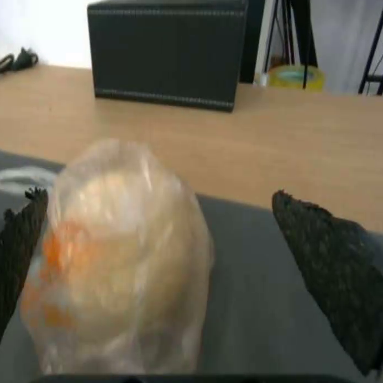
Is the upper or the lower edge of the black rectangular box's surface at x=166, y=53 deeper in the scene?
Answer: Lower.
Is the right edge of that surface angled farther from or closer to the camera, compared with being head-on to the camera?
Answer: Closer.
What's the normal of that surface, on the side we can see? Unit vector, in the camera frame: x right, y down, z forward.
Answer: [-0.17, 0.52, -0.84]
